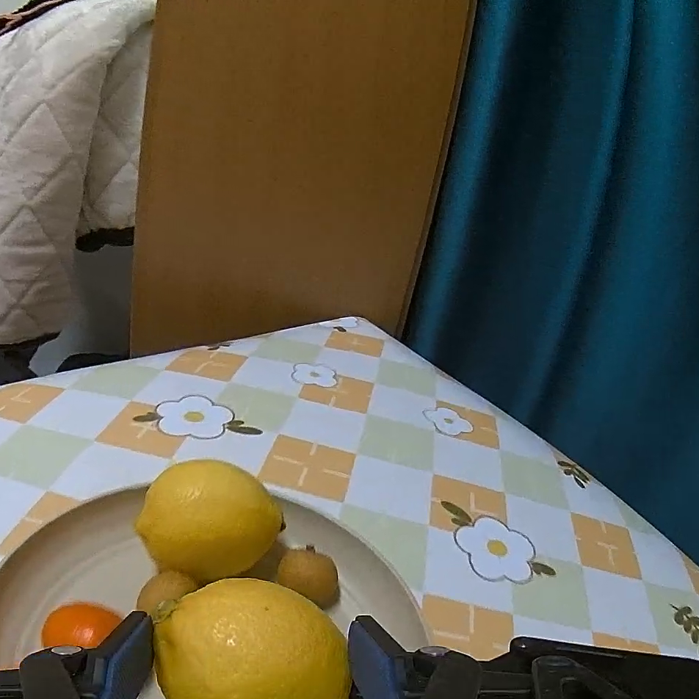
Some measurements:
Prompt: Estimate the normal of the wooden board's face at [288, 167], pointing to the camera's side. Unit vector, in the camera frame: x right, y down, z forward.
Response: x=0.18, y=0.44, z=-0.88

